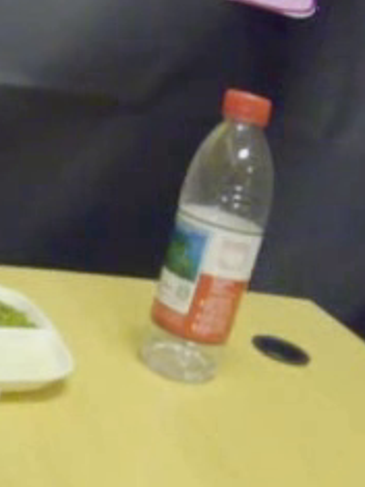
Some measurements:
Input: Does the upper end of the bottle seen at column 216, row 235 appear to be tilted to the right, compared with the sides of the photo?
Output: yes
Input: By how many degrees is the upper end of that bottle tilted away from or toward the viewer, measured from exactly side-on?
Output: toward the viewer by 7°
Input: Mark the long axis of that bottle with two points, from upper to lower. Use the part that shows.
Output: column 250, row 93 and column 168, row 377
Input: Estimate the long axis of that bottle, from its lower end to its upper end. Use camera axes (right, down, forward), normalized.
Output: x=0.28, y=-0.95, z=-0.14
